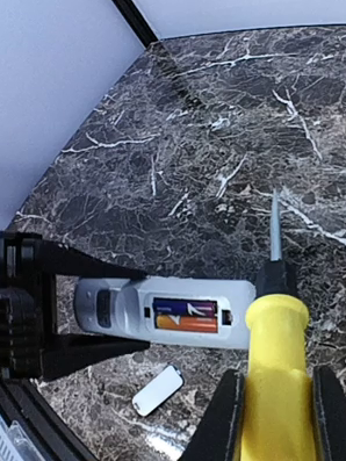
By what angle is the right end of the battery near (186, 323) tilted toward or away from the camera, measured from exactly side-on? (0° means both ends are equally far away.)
toward by 23 degrees
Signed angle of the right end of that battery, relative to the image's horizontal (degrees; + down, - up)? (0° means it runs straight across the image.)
5
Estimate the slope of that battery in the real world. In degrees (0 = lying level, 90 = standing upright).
12 degrees
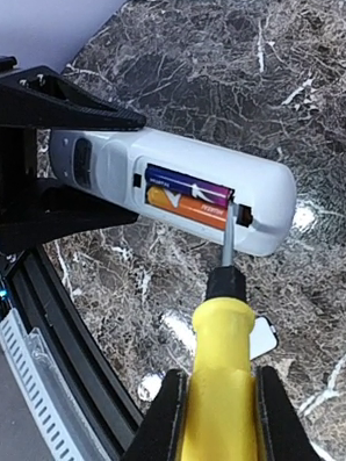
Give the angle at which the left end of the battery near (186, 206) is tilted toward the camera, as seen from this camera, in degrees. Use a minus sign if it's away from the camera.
-26
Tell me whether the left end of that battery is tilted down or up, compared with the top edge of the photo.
up
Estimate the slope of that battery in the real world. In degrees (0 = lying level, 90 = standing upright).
12 degrees
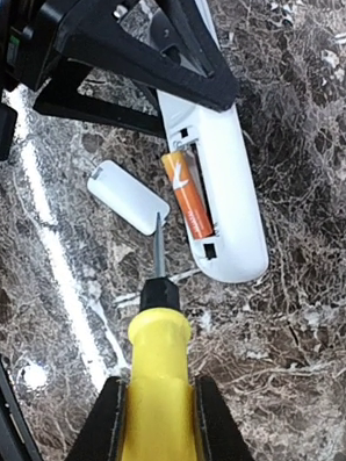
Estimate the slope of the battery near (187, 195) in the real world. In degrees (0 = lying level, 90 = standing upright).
2 degrees
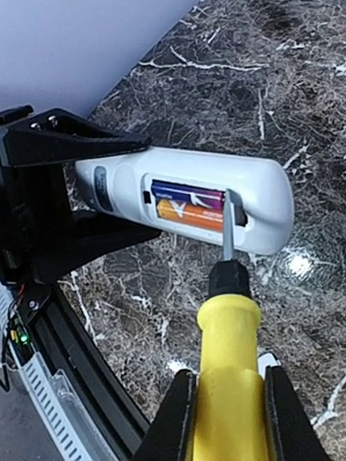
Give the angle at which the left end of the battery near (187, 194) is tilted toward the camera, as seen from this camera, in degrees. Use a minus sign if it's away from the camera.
-38
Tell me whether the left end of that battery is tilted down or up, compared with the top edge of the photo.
up
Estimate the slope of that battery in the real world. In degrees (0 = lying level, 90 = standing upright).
2 degrees
